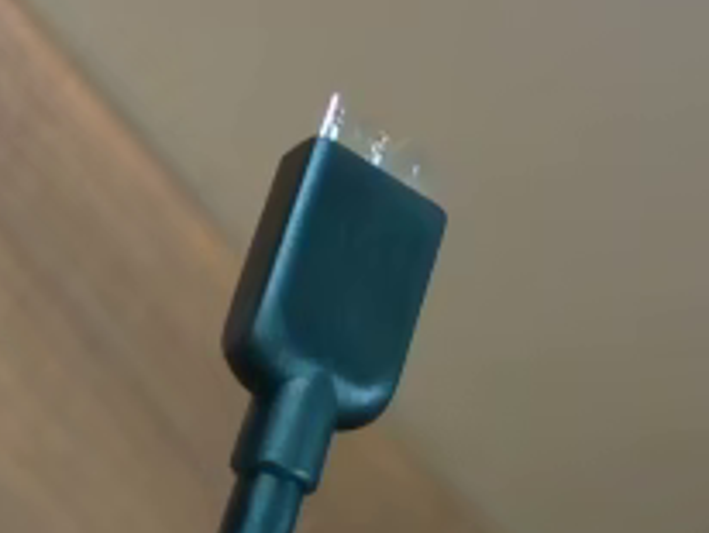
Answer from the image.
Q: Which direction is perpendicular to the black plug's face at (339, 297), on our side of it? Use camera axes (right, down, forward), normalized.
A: [0.37, -0.22, -0.90]
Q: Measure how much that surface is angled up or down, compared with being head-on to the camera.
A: Up by 12 degrees
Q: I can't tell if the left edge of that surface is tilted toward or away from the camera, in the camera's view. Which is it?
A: Toward
